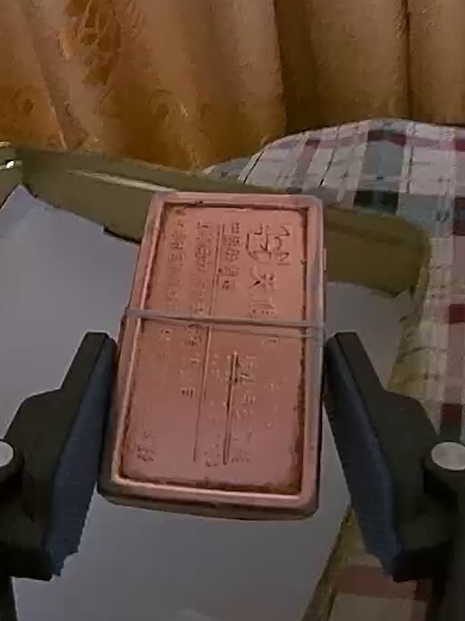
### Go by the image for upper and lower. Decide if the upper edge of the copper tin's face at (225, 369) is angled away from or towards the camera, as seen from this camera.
Away.

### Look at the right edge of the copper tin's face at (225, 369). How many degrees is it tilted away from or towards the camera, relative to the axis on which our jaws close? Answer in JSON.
{"direction": "towards", "degrees": 6}

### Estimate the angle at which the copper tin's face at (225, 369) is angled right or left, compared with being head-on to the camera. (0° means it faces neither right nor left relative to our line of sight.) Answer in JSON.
{"direction": "left", "degrees": 5}

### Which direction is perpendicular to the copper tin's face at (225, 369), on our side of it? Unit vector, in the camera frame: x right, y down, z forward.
[-0.07, -0.44, -0.89]

